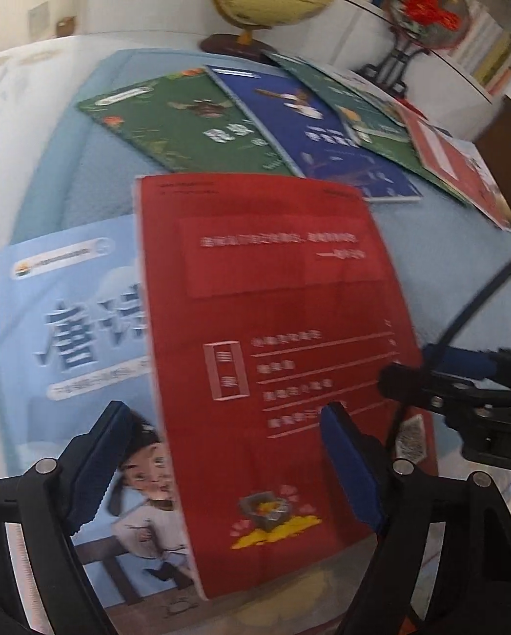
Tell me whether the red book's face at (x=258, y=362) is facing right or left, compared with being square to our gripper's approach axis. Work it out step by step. Normal (right, down, forward): x=0.32, y=-0.33, z=-0.89
Fingers: x=-0.11, y=-0.24, z=0.96
Result: Right.
